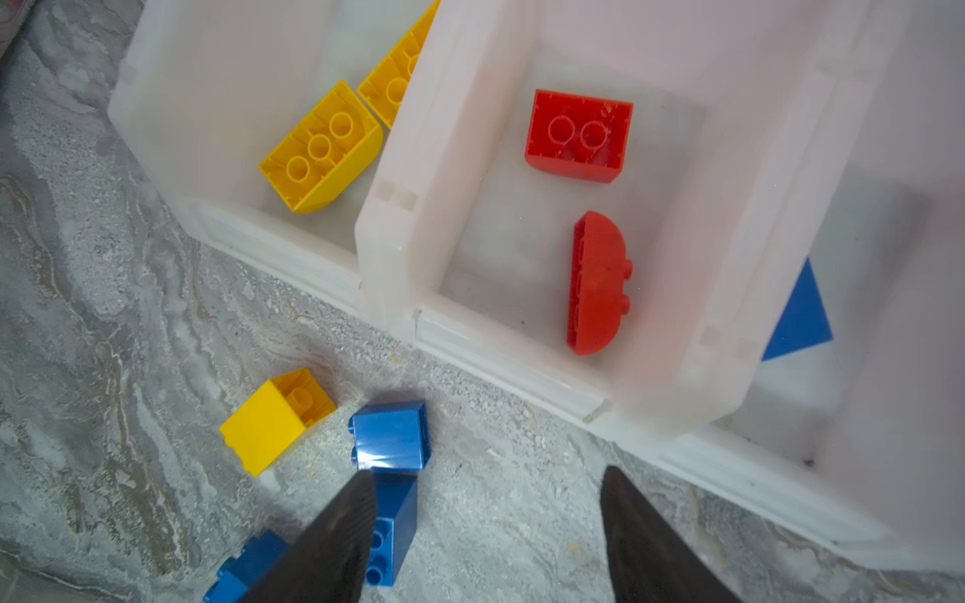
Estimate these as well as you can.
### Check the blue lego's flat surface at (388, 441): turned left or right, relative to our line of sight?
left

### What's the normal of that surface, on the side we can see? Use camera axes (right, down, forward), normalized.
(-0.09, 0.01, -1.00)

